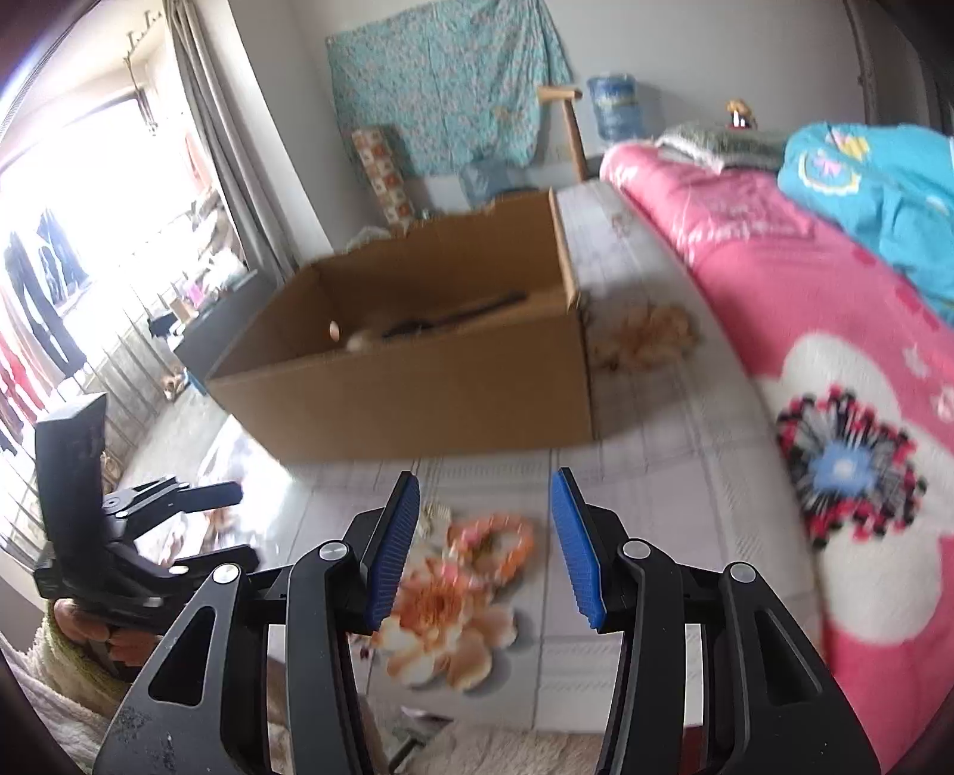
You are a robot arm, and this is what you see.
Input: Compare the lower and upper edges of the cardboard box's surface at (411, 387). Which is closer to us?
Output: Upper
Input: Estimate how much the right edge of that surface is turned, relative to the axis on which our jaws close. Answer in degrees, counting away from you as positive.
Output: -6
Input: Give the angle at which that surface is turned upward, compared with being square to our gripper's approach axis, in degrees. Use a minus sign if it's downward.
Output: -34
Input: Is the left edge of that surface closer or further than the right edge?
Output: Further
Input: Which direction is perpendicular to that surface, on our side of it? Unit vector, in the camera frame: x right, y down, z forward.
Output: (-0.12, 0.74, -0.67)
